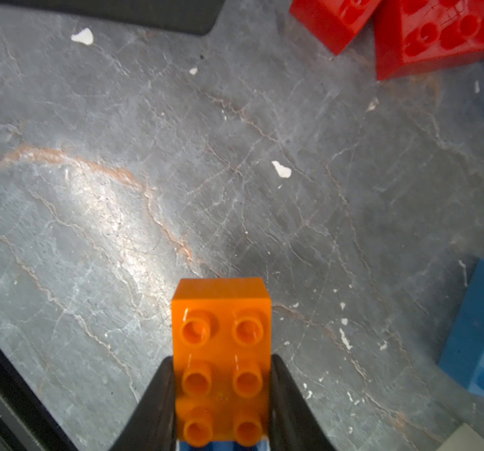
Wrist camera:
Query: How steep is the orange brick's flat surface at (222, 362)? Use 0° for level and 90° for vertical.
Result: 5 deg
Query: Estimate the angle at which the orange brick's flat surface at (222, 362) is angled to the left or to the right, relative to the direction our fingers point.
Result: Left by 1 deg
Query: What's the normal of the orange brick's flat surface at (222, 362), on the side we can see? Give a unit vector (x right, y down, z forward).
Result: [0.06, 0.06, -1.00]
